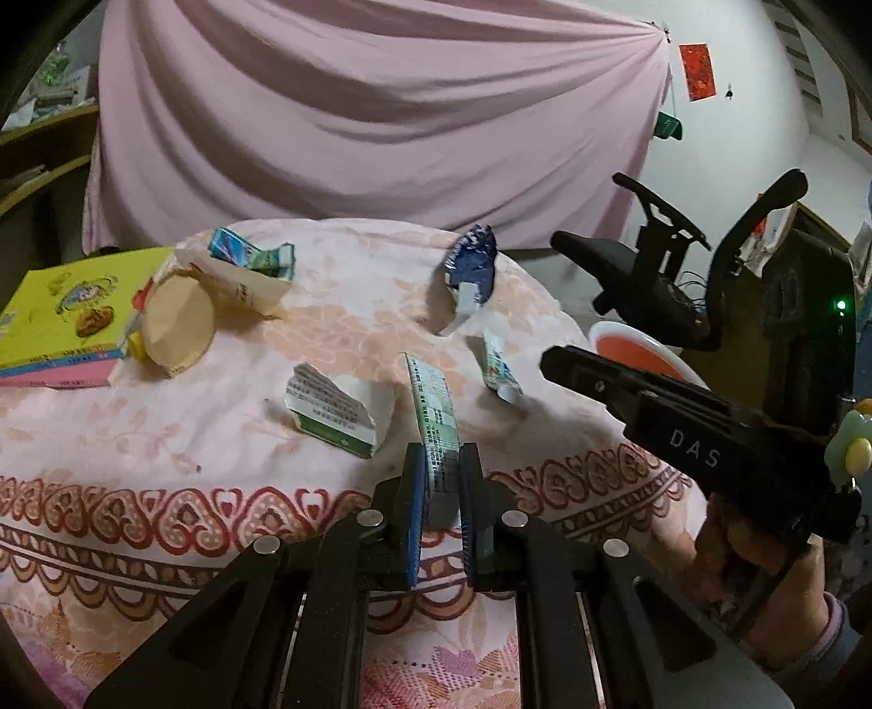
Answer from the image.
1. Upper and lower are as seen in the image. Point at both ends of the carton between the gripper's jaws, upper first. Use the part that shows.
(426, 352) and (450, 528)
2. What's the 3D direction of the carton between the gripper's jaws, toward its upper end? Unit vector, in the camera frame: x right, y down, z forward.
x=-0.12, y=-0.77, z=0.62
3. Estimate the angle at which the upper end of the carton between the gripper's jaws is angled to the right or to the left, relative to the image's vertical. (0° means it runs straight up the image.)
8 degrees to the left
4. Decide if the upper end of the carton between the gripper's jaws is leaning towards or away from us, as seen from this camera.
away from us
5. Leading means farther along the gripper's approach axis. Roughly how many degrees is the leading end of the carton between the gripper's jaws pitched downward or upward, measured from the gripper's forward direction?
38 degrees upward
